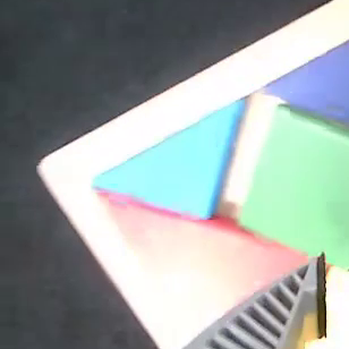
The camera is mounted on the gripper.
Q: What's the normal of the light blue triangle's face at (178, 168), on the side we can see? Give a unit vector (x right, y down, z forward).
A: [-0.34, 0.13, -0.93]
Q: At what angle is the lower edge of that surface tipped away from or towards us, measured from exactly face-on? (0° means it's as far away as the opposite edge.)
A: 8 degrees away.
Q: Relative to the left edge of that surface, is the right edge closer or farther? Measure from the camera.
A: Closer.
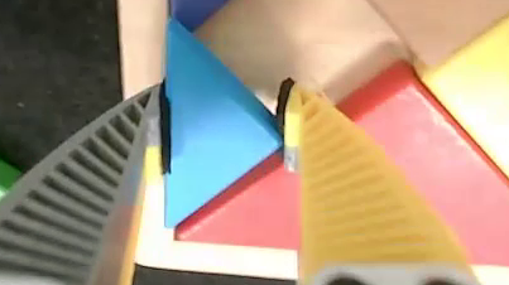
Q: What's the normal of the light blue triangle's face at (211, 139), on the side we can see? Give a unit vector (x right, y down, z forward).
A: [-0.08, 0.58, -0.81]
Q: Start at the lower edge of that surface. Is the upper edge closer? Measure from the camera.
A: Yep.
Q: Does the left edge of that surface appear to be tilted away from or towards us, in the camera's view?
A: Away.
